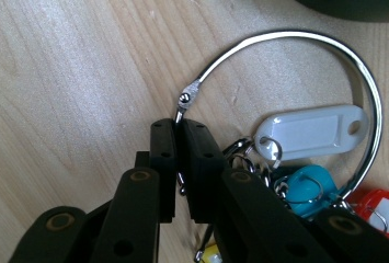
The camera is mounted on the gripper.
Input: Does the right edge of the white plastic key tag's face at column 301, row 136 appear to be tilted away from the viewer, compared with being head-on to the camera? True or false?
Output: true
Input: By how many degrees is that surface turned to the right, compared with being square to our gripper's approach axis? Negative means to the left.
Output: -2
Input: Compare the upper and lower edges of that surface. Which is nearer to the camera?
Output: upper
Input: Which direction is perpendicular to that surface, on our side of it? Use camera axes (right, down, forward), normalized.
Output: [0.12, 0.25, -0.96]
